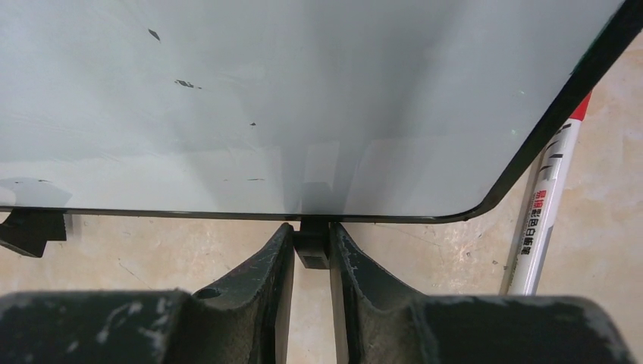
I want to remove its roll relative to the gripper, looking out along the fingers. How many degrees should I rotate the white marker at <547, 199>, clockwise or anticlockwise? turn it 15° anticlockwise
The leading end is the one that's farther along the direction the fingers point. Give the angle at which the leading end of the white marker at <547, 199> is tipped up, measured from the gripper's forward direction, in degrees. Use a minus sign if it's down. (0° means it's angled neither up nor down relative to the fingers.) 47
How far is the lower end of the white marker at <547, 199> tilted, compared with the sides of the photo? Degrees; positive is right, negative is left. -16
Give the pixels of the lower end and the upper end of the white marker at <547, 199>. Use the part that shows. <518, 297> and <576, 94>
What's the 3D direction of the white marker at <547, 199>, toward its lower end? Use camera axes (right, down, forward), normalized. [-0.20, 0.97, 0.11]
